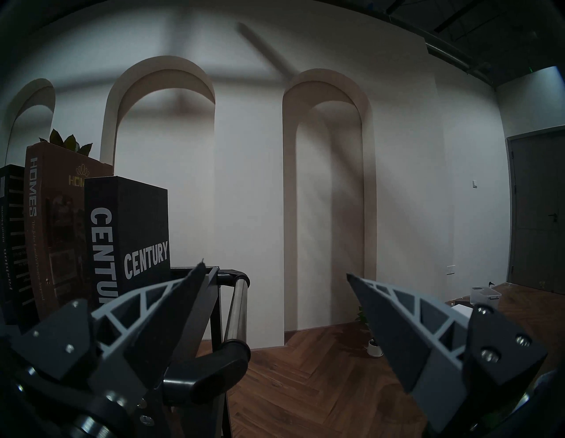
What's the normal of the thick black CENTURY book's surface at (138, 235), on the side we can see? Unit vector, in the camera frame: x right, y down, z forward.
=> (0.99, -0.01, 0.13)
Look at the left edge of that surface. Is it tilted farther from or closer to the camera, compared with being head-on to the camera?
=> closer to the camera
